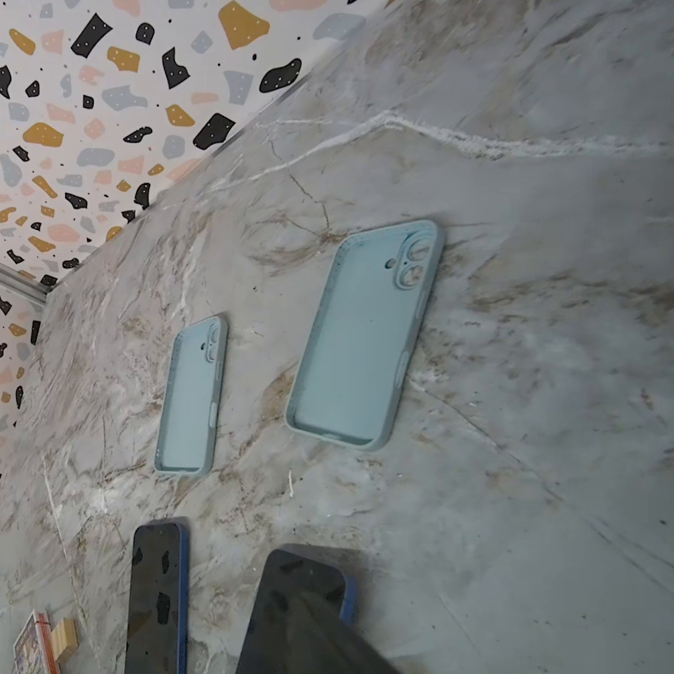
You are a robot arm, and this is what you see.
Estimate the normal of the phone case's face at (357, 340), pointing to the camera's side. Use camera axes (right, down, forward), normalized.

x=-0.55, y=-0.37, z=-0.75

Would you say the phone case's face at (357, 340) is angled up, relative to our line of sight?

Yes

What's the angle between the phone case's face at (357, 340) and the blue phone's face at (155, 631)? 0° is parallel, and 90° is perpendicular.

2°

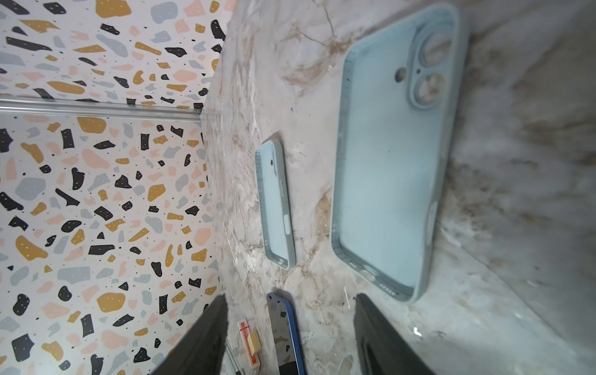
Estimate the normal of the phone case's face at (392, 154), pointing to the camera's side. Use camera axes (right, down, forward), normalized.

x=-0.84, y=0.10, z=-0.54

